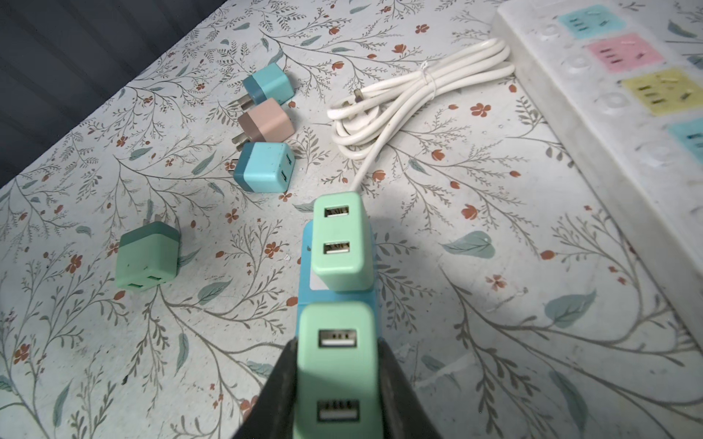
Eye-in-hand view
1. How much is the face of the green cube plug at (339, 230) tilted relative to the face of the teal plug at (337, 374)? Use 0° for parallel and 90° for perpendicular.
11 degrees
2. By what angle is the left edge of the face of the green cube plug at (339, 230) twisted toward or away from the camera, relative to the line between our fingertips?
away by 13 degrees
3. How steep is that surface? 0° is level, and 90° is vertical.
1 degree
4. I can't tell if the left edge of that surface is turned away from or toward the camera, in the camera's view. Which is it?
away
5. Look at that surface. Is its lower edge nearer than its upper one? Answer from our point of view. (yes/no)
yes
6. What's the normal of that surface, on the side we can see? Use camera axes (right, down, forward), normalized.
(-0.18, -0.43, -0.89)
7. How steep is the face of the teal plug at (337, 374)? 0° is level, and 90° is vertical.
11 degrees
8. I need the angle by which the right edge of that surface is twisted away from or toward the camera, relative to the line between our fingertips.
toward by 2 degrees
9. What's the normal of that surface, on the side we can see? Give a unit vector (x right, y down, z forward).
(0.01, -0.42, -0.91)
